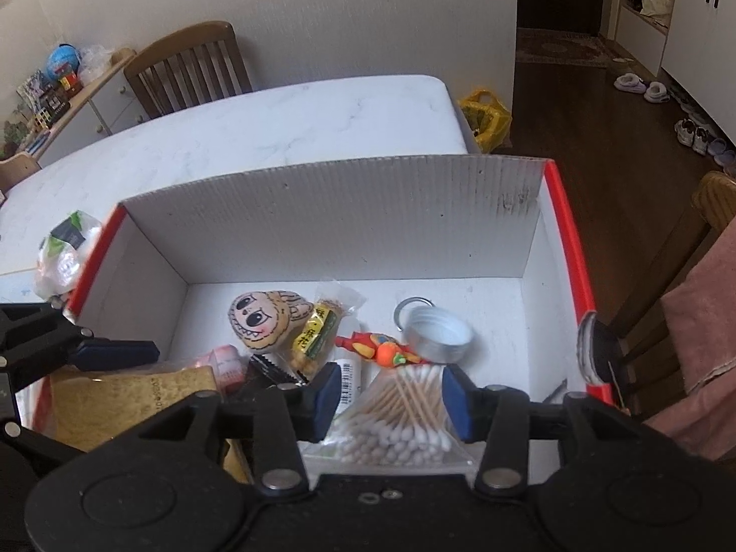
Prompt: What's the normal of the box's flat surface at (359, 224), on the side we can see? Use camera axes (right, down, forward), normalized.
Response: [-0.10, 0.81, -0.58]

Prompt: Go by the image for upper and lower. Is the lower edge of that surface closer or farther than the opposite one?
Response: farther

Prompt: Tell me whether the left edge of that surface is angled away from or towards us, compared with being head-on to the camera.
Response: away

